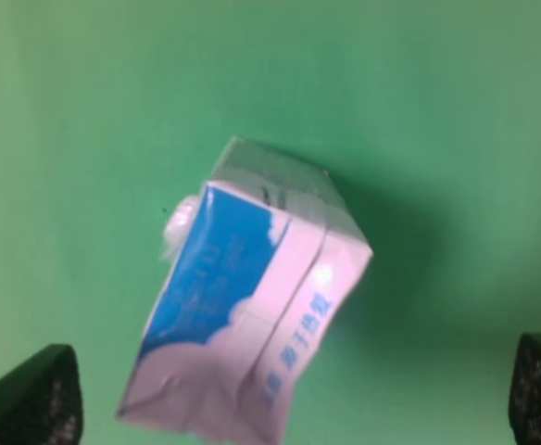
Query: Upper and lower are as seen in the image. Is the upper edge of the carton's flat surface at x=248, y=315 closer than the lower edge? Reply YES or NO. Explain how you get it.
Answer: Normal (right, down, forward): (-0.02, 0.28, -0.96)
Result: YES
